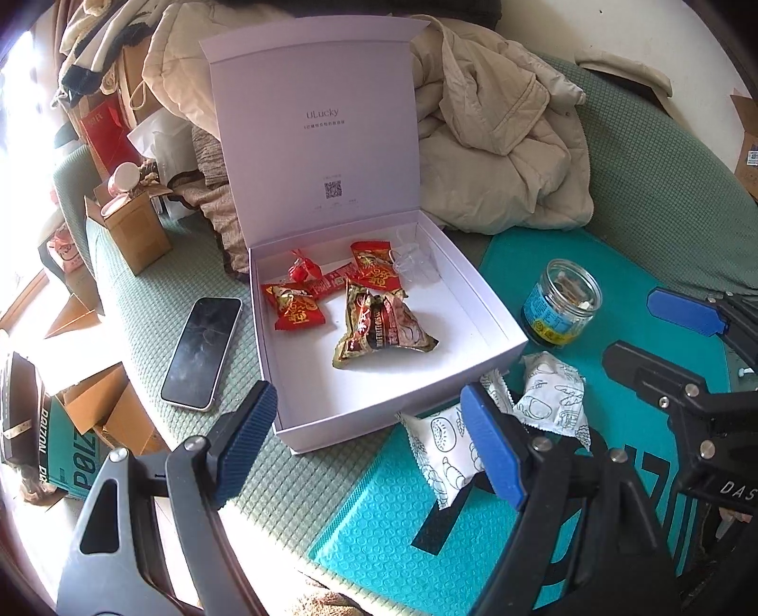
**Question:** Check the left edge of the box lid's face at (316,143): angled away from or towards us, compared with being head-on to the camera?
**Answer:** Towards.

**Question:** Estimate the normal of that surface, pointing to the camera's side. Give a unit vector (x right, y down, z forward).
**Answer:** (0.36, 0.53, -0.77)

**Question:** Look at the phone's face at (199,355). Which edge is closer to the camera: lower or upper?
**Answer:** Lower.

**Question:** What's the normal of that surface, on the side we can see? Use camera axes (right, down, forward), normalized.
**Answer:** (0.05, -0.63, -0.78)

